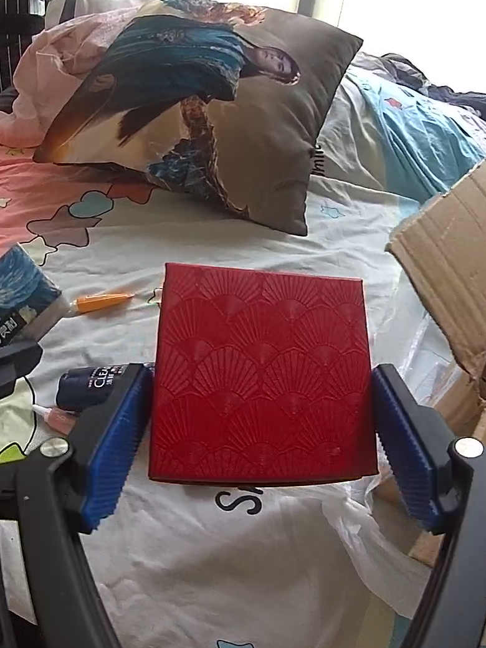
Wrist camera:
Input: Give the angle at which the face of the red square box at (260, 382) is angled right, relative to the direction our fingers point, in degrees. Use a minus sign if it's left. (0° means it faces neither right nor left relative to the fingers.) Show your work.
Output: Normal (right, down, forward): [0.13, -0.34, -0.93]
Fingers: [0.04, -0.38, 0.92]
Result: 13
